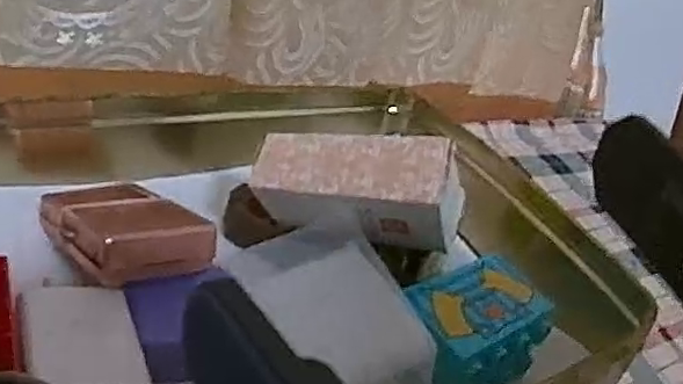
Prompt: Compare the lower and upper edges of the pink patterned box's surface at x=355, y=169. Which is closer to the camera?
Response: lower

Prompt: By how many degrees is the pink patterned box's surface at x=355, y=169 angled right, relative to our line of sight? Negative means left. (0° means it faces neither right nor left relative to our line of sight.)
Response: -14

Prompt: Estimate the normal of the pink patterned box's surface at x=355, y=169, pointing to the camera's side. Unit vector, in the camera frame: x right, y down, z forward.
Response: (-0.22, -0.49, -0.84)

